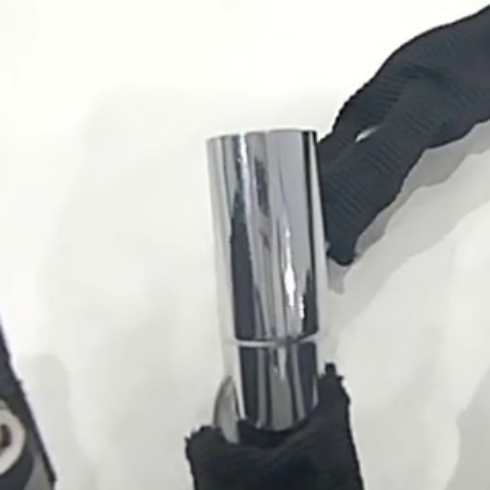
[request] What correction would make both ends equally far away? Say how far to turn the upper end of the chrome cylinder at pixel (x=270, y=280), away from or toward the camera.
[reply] turn it away from the camera by 5°
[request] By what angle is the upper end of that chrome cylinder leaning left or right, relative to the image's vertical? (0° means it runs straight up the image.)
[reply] left by 3°
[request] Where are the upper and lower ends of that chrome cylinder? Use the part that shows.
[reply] (x=264, y=130) and (x=277, y=430)
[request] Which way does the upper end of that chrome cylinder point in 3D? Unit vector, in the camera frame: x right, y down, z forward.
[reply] (-0.05, -1.00, -0.03)
